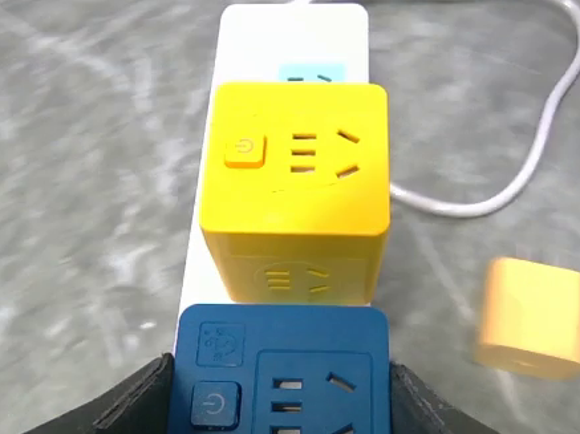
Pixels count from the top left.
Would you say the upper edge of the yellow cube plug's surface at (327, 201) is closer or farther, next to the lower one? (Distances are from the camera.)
Farther.
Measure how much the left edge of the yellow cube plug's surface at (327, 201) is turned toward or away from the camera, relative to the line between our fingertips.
1 degree away.
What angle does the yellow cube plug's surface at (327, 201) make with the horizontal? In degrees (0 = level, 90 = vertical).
3 degrees.
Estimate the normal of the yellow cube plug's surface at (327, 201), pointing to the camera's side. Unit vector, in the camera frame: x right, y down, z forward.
(-0.05, -0.51, -0.86)
